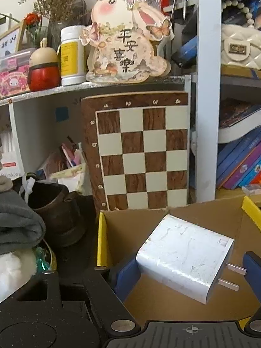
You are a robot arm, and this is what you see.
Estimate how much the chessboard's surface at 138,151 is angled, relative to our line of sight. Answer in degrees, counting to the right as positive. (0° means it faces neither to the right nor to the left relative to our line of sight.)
-1
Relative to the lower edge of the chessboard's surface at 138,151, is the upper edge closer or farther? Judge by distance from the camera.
closer
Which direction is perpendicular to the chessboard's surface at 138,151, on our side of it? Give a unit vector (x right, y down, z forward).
[-0.04, 0.38, -0.92]
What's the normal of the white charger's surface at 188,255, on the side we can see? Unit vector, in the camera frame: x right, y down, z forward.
[-0.21, -0.77, -0.60]
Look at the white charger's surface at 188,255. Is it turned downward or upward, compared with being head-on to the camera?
upward
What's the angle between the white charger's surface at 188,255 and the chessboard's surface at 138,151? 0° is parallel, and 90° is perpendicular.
75°
